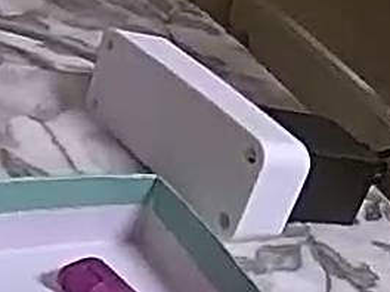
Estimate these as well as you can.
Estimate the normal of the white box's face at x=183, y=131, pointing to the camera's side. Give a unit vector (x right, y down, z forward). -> x=-0.73, y=-0.03, z=-0.68
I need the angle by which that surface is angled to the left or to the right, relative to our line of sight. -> To the left by 48 degrees.
